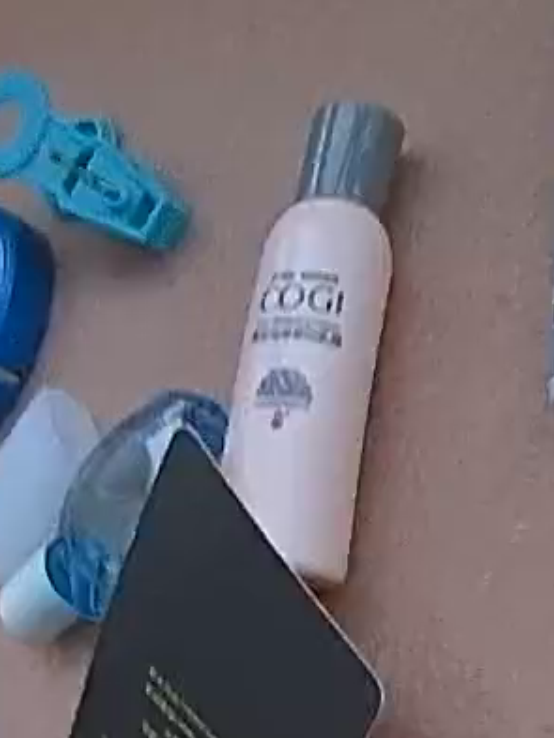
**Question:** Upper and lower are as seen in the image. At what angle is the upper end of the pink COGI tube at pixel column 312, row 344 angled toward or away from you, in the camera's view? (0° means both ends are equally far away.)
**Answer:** Away by 18°.

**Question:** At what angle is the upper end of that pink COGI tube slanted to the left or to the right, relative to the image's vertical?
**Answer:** Right by 9°.

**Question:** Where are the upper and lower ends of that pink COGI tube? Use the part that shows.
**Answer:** column 362, row 103 and column 280, row 587

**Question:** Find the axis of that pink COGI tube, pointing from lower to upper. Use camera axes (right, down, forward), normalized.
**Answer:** [0.15, -0.95, 0.28]

